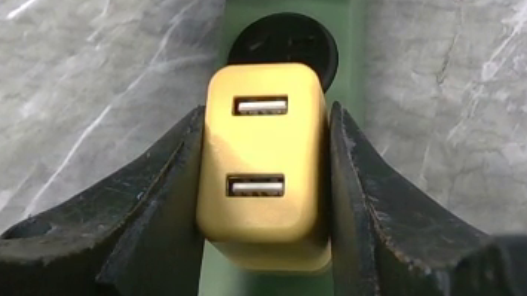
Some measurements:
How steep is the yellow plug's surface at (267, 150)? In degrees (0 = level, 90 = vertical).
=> 6 degrees
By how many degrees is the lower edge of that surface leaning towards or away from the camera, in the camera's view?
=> towards the camera by 18 degrees
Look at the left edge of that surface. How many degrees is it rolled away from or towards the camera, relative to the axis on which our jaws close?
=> away from the camera by 7 degrees
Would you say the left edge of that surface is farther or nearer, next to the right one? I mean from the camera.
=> farther
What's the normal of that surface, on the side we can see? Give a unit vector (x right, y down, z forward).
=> [-0.16, -0.30, -0.94]
